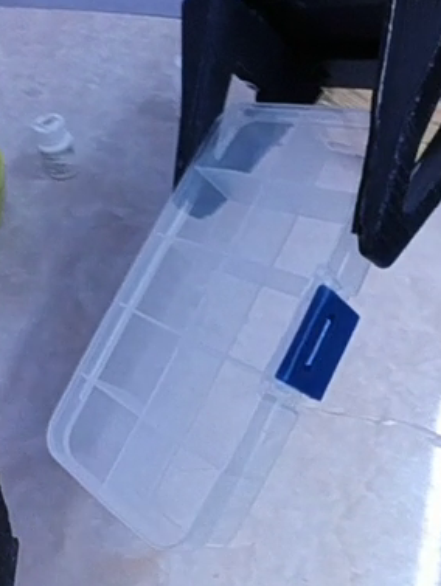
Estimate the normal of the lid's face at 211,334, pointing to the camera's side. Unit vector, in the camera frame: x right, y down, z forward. (-0.53, -0.42, -0.74)
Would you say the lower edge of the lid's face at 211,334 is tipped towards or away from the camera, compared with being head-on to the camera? Towards the camera
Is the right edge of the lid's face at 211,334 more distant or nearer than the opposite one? Nearer
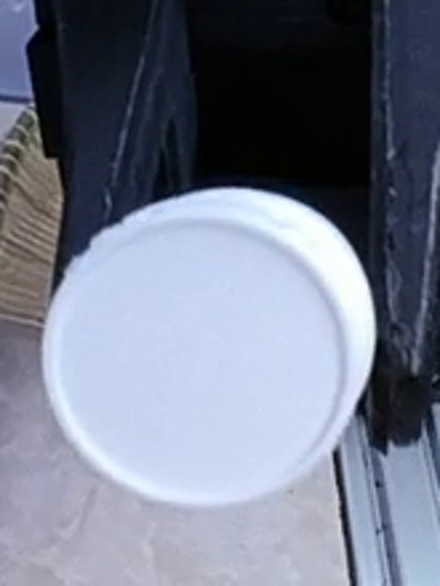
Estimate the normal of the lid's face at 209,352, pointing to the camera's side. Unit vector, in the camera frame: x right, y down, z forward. (-0.15, 0.22, -0.97)
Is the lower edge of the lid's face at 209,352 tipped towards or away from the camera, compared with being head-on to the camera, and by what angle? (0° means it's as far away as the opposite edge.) 16 degrees away from the camera
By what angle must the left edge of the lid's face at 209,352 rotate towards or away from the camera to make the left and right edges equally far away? Turn it 10 degrees towards the camera
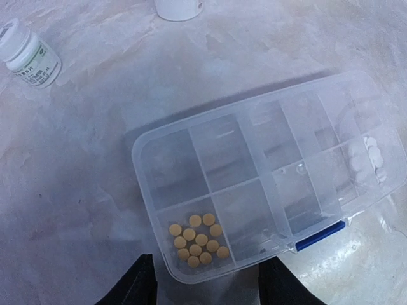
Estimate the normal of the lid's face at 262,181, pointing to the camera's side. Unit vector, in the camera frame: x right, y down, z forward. (-0.04, -0.23, -0.97)
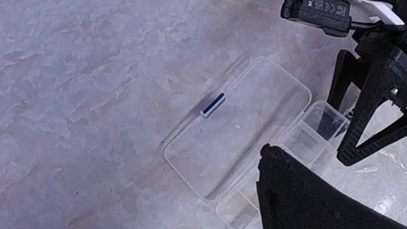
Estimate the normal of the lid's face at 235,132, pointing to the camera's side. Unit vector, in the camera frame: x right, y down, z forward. (0.05, -0.39, -0.92)
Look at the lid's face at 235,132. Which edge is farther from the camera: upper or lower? The upper edge
